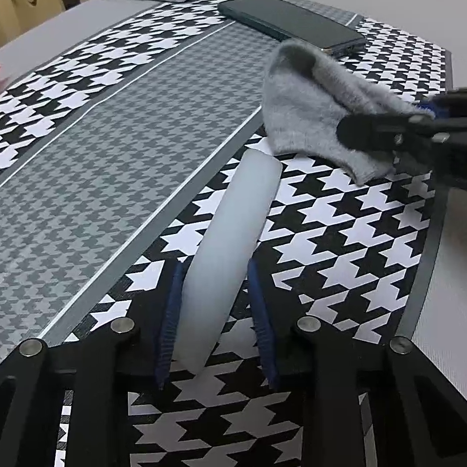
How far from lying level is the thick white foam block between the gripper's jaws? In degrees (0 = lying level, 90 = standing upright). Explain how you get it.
Ends: upper (262,152); lower (182,369)
Axis, lower to upper (right, down, forward): x=0.30, y=-0.84, z=0.45
Up: x=0.01, y=-0.50, z=-0.87
Result: 1°
